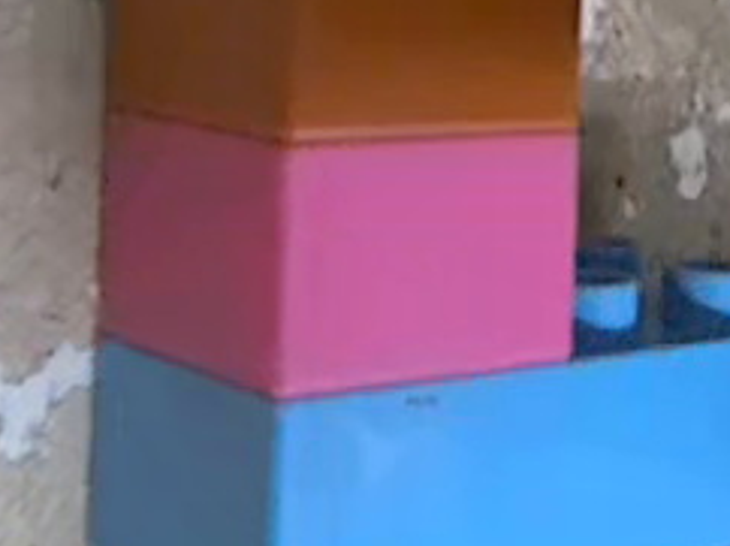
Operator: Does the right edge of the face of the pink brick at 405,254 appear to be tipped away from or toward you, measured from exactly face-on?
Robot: Away.
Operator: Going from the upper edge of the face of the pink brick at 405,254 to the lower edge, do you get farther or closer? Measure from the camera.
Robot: Farther.
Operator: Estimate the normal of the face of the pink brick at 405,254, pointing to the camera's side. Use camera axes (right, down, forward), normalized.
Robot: [0.54, 0.15, -0.83]
